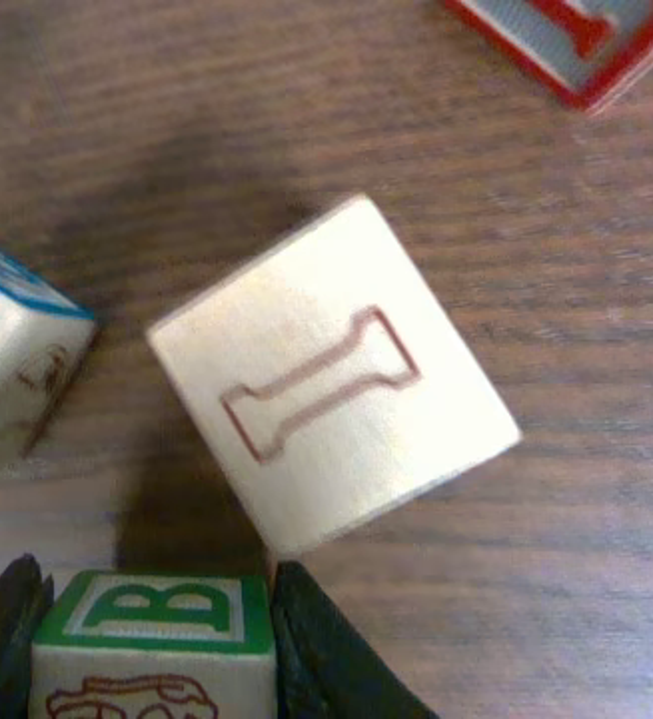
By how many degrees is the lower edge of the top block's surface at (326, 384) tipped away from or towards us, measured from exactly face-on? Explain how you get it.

Normal (right, down, forward): (0.01, 0.06, -1.00)
Result: 6° away

